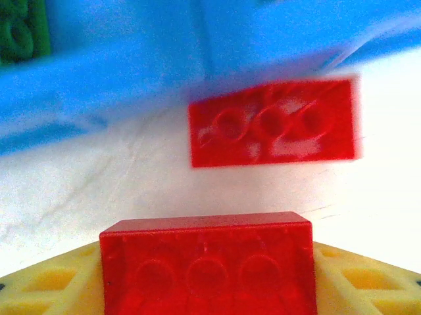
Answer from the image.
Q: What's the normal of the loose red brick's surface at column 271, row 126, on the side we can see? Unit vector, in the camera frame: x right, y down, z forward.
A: x=-0.01, y=0.07, z=-1.00
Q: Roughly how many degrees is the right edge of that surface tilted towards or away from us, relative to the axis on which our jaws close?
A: Towards us by 1°.
